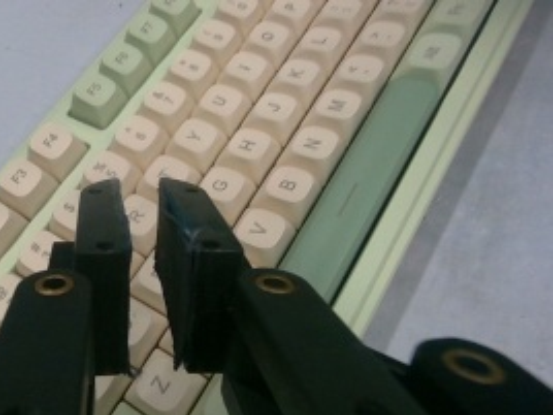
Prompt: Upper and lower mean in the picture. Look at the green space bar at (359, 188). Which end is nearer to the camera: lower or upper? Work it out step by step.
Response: Ends: upper (427, 74); lower (300, 285)
Axis, lower to upper (right, down, forward): [0.45, -0.73, 0.51]
Result: lower

